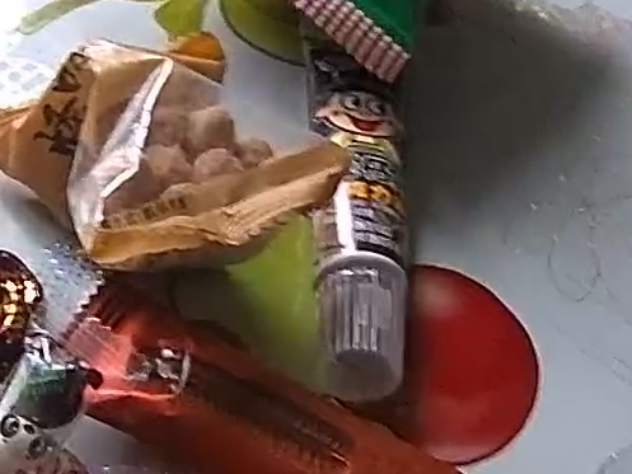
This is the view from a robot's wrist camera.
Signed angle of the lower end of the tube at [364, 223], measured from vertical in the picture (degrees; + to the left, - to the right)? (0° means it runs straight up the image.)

-1

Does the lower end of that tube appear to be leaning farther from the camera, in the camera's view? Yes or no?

No

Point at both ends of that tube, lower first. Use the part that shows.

[363, 404] and [358, 43]

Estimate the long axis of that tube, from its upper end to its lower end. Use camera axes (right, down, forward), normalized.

(-0.03, 0.73, -0.68)

